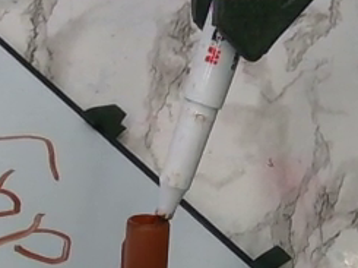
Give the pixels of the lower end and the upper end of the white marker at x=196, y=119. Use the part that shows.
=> x=165, y=216 and x=228, y=16
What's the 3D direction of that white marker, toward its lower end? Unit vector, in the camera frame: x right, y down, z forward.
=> x=-0.29, y=0.94, z=0.19
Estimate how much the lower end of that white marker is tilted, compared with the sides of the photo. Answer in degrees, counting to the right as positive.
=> -17
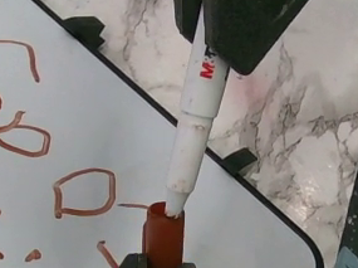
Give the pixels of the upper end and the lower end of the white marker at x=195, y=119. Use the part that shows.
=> x=215, y=13 and x=176, y=218
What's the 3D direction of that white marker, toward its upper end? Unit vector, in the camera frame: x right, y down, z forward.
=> x=0.17, y=-0.94, z=-0.31
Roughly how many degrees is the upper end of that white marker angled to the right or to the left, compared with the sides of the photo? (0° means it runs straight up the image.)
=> right by 11 degrees
